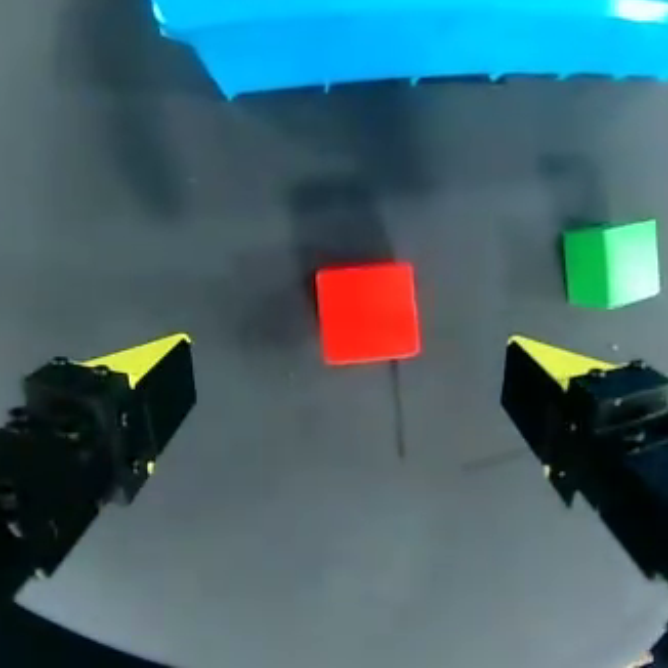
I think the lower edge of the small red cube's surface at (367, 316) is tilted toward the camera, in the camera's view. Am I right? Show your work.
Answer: Normal (right, down, forward): x=0.00, y=0.20, z=-0.98
Result: No.
